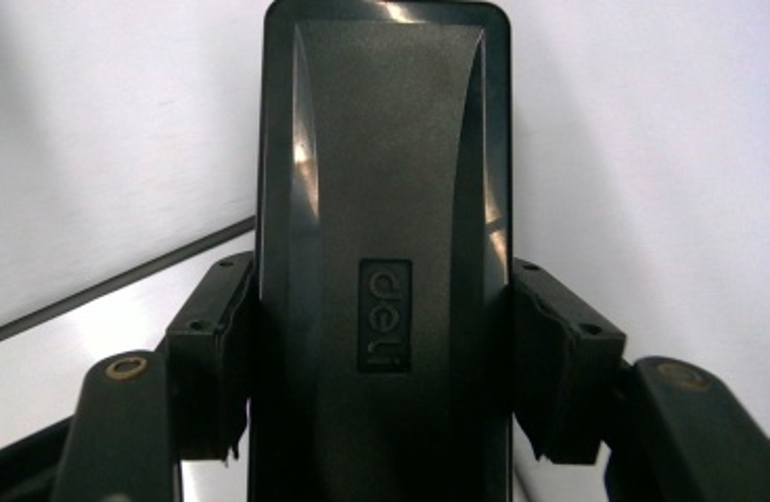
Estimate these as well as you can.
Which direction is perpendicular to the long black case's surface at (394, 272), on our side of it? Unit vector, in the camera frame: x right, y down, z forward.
x=0.14, y=-0.06, z=-0.99

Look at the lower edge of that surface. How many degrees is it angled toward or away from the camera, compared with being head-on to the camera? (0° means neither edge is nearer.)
1° toward the camera.

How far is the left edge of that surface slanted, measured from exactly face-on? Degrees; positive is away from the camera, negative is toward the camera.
-9

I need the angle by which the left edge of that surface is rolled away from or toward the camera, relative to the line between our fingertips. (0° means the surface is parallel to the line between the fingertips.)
0°.

